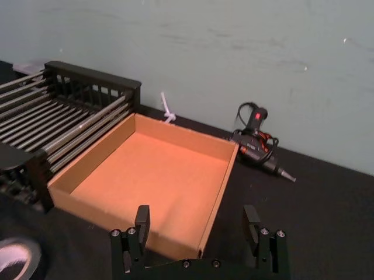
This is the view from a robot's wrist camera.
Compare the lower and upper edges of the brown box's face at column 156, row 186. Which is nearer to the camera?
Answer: lower
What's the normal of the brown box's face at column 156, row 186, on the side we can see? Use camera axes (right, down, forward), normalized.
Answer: x=0.09, y=-0.81, z=-0.58
